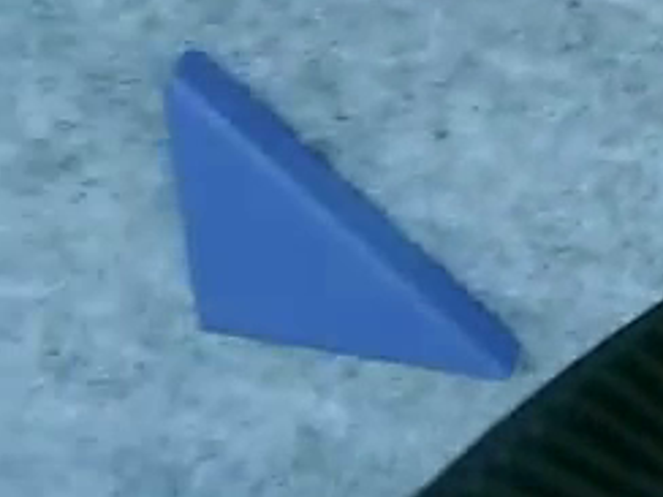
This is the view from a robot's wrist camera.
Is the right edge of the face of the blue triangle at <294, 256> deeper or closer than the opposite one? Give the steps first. Normal (right, down, forward): (-0.39, 0.60, -0.69)
Result: Closer.
